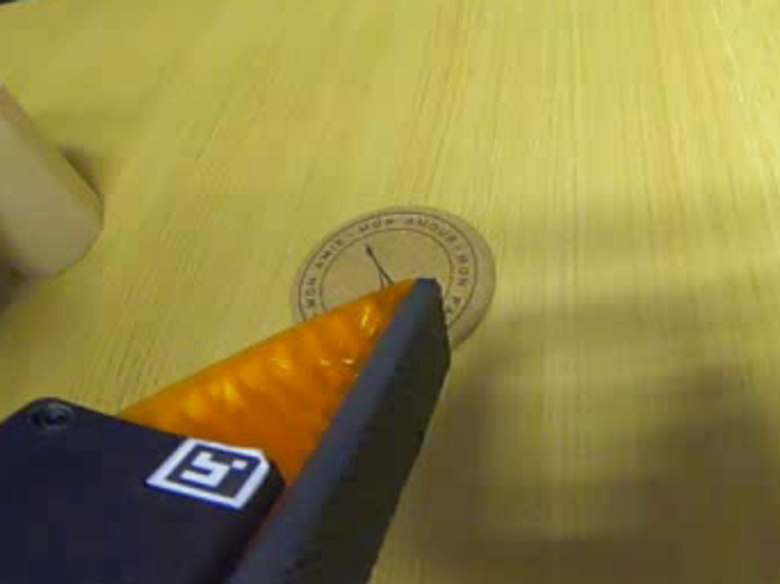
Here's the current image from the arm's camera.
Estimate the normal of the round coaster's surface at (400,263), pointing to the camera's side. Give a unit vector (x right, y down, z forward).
(-0.39, -0.46, -0.80)

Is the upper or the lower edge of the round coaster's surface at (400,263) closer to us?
Lower.

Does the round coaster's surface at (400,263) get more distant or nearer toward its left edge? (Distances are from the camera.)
More distant.

